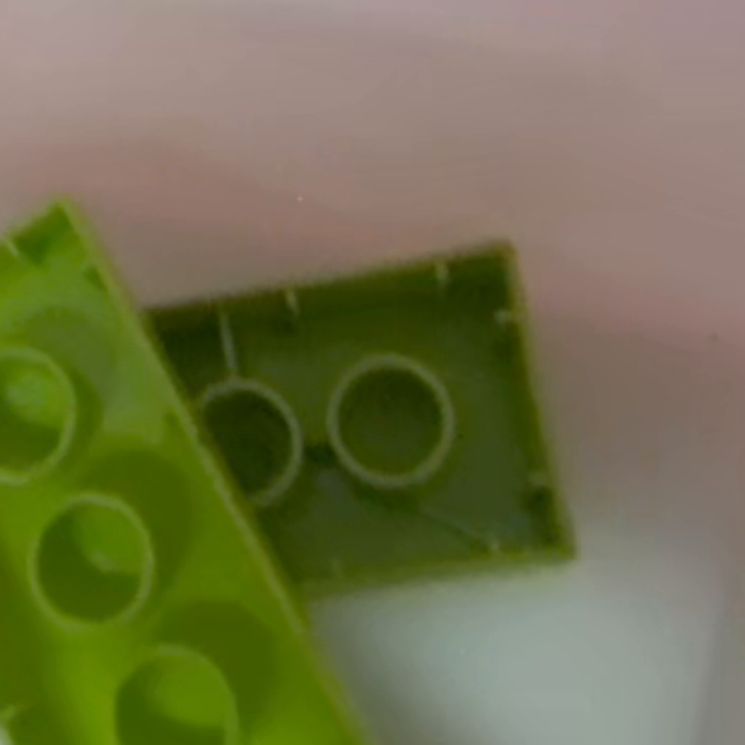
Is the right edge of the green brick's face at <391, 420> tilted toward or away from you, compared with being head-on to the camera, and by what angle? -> Toward me by 3°.
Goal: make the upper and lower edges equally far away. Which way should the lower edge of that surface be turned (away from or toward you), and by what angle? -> Turn it away from me by 6°.
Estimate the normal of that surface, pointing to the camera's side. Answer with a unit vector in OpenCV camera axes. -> (-0.07, -0.12, -0.99)
